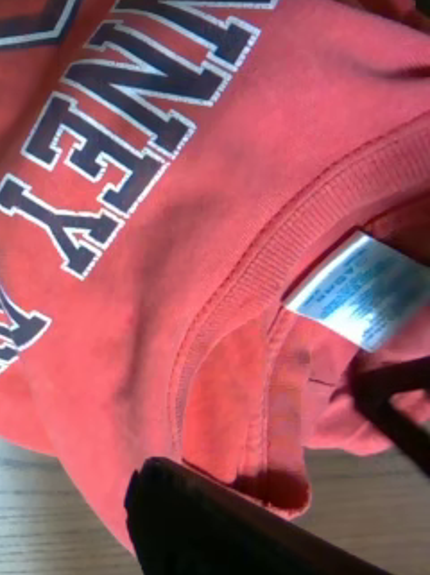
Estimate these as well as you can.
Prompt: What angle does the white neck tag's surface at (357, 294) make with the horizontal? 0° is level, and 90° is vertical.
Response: 9 degrees

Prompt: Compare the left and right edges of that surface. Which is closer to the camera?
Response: left

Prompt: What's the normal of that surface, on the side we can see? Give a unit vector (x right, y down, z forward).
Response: (0.37, 0.39, -0.84)

